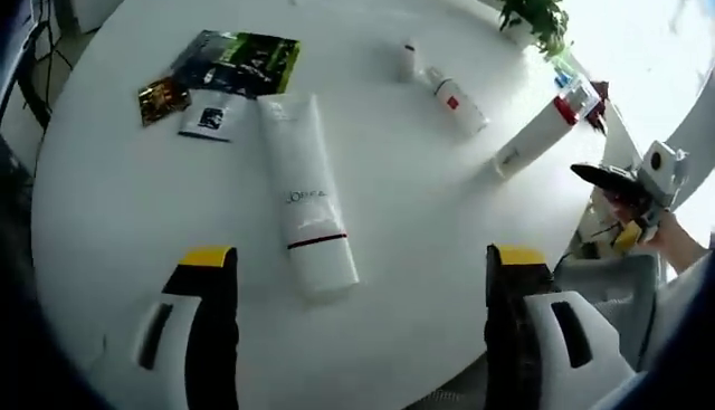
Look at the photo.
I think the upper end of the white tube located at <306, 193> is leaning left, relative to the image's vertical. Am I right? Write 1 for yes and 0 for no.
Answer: 1
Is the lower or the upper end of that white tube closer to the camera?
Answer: lower
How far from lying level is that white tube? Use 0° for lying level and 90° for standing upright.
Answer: 8 deg
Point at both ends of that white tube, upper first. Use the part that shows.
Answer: <291, 92> and <329, 292>
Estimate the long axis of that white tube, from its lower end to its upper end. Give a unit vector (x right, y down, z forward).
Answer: x=-0.27, y=-0.88, z=0.40
